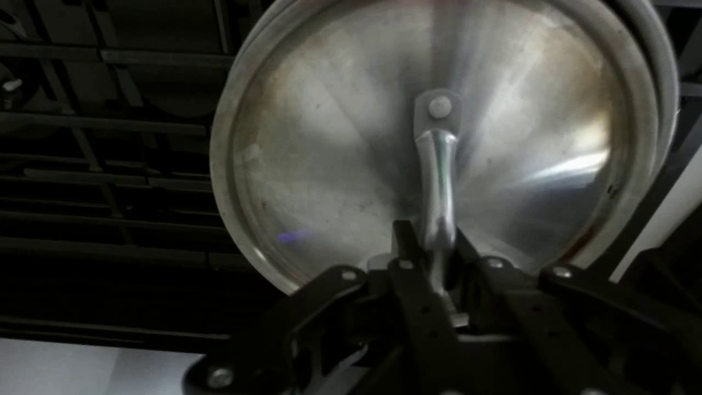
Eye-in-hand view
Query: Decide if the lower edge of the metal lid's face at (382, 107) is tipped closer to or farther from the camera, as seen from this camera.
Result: farther
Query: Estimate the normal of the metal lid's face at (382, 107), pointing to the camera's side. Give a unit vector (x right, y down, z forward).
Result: [-0.08, 0.49, -0.87]
